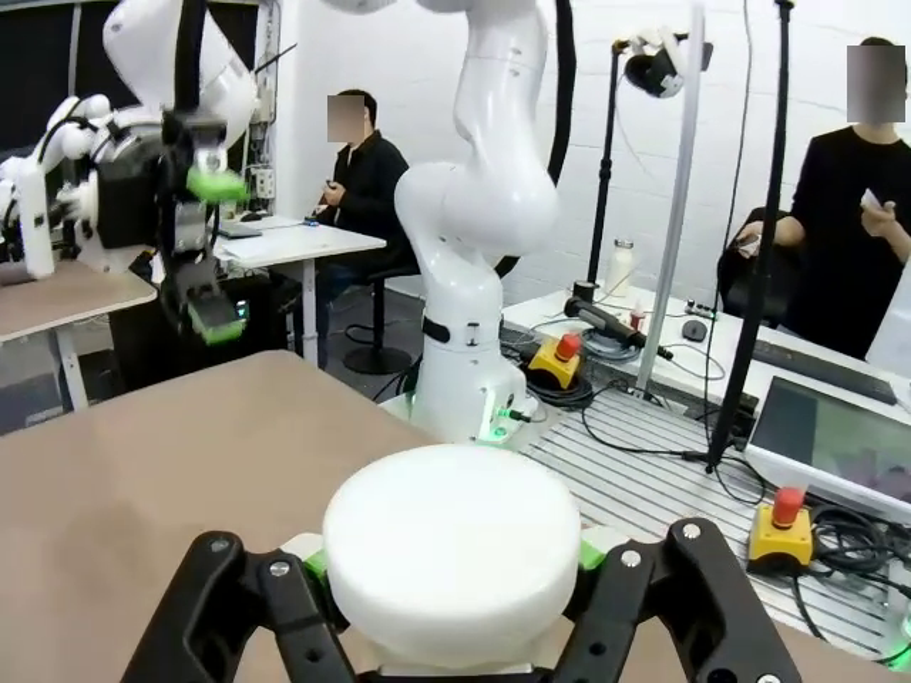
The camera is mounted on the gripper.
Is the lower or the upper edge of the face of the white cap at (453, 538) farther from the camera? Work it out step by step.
Normal (right, down, forward): [-0.07, -0.91, -0.40]
Result: the upper edge

